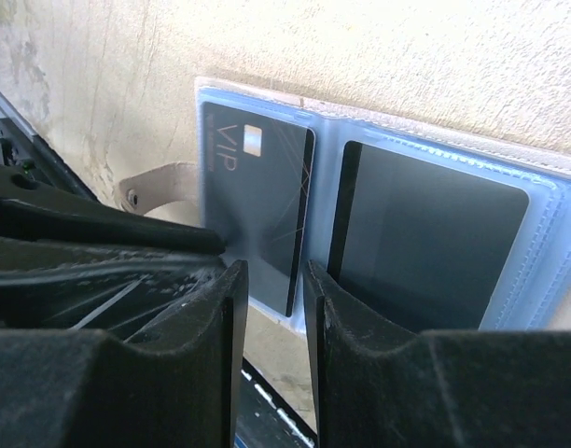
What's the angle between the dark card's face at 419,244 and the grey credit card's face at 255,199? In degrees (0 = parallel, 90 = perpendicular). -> 3°.
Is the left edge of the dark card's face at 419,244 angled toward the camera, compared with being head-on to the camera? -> No.
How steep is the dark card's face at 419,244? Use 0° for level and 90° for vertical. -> 2°.
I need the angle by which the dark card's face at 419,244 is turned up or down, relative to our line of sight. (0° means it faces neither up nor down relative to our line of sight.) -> Down by 20°.
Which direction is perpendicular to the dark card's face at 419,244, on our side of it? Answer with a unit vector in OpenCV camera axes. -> [-0.62, 0.28, -0.73]
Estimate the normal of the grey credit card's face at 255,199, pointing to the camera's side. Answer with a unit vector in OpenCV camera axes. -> [-0.60, 0.34, -0.73]
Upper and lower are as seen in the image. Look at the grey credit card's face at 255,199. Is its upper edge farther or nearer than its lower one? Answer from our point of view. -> Nearer.
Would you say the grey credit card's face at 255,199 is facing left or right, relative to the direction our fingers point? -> Left.
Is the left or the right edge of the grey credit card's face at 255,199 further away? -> The left edge.
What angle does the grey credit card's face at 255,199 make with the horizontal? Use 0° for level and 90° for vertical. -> 4°.
